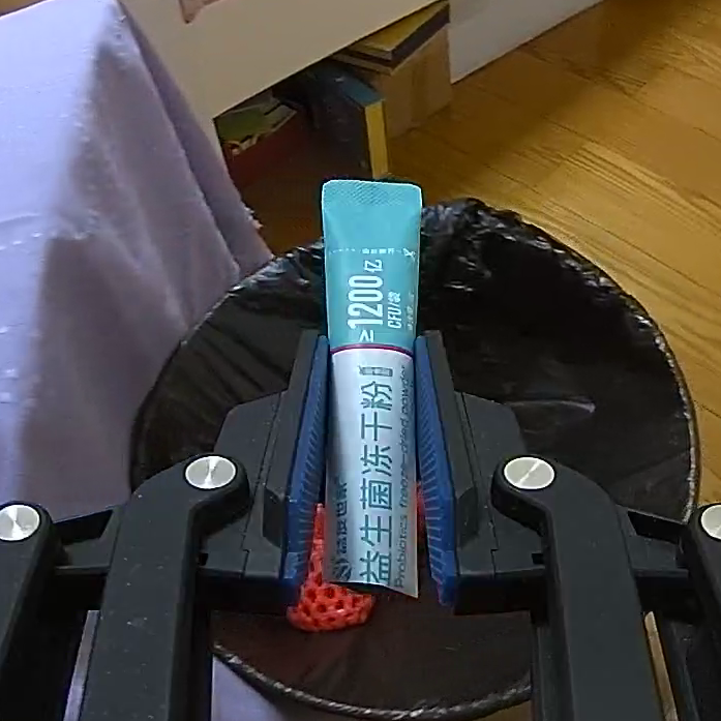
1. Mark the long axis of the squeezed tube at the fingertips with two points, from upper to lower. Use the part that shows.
(377, 180) and (368, 597)
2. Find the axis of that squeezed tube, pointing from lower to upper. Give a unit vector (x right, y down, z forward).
[0.03, -0.90, 0.44]
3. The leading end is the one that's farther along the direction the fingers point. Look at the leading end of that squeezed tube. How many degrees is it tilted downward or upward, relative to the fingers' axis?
34 degrees up
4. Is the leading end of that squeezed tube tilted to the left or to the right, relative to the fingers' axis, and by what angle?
1 degree right
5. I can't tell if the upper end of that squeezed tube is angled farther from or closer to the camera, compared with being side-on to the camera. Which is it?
Farther
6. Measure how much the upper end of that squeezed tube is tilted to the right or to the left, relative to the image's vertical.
1 degree right
